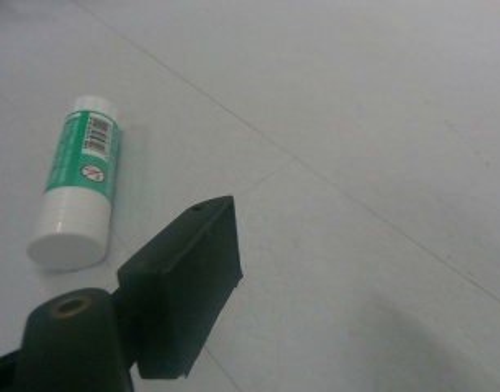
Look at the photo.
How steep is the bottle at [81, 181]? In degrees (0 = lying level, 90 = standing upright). 1°.
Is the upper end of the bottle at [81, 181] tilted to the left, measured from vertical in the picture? No.
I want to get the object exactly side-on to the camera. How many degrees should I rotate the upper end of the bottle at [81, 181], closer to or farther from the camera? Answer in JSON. {"turn": "closer", "degrees": 45}
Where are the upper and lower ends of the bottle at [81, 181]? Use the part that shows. [100, 97] and [62, 269]
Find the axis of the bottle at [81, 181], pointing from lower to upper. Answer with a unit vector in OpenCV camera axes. x=-0.12, y=-0.75, z=0.65
